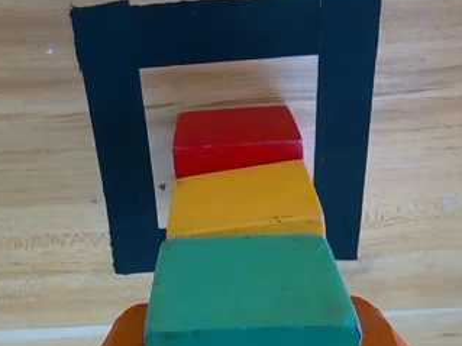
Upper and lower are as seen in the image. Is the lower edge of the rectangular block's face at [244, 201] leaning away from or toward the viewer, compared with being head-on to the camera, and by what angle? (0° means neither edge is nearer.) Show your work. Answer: Normal (right, down, forward): [-0.13, -0.90, -0.42]
Result: toward by 62 degrees
